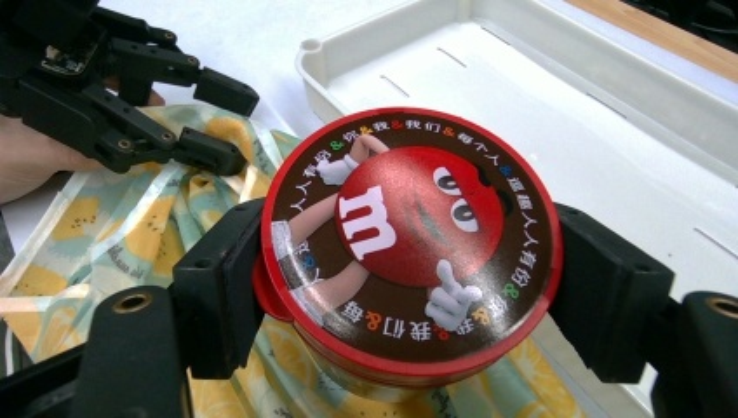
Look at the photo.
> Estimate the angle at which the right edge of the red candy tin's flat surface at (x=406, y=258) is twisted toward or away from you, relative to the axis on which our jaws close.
1° away
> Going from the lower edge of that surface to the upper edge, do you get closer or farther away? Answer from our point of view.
farther away
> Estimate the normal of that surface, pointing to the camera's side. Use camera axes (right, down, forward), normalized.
(0.03, -0.48, -0.88)
